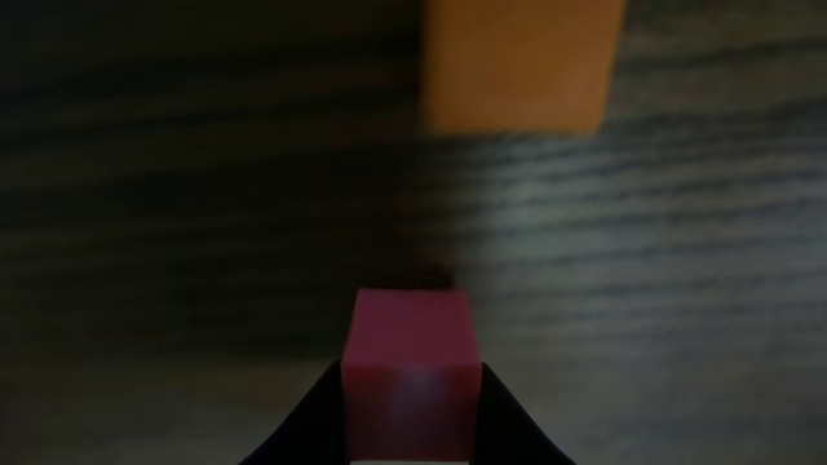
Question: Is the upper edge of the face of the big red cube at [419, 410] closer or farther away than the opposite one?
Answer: closer

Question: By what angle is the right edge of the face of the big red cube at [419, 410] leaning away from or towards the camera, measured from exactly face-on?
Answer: 4° away from the camera

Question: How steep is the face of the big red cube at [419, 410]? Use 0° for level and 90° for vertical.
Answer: 8°

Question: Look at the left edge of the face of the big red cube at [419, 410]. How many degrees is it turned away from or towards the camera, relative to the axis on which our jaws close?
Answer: 5° towards the camera

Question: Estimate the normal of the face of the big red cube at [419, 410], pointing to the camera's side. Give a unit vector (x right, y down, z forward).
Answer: (0.04, 0.27, -0.96)

